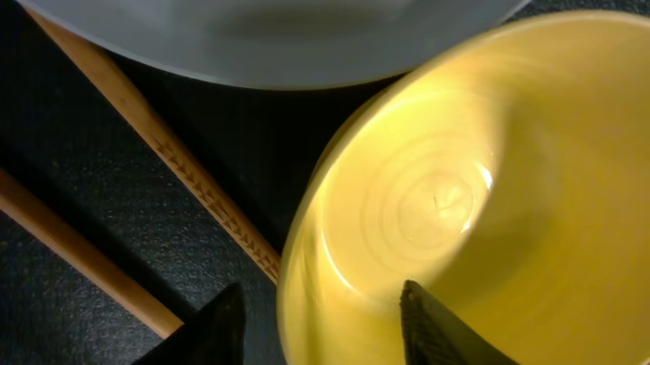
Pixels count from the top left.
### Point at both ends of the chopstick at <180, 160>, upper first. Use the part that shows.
<39, 1> and <283, 276>

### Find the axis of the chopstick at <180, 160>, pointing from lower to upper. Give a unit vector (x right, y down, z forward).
x=-0.53, y=-0.76, z=-0.39

